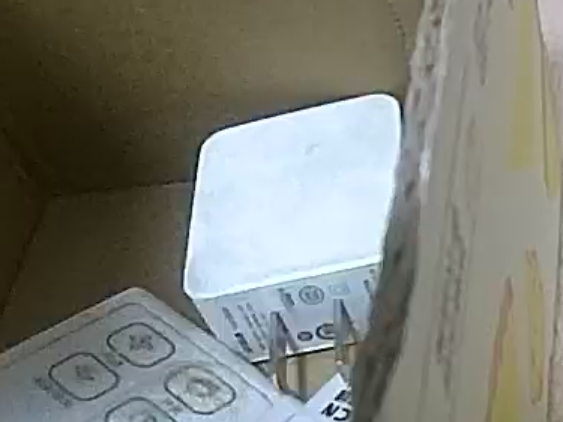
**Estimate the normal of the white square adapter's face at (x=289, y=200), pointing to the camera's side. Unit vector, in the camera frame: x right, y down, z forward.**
(-0.30, -0.67, -0.68)

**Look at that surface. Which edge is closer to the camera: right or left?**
the right edge

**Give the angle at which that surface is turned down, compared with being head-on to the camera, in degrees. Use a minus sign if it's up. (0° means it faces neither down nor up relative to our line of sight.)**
-45

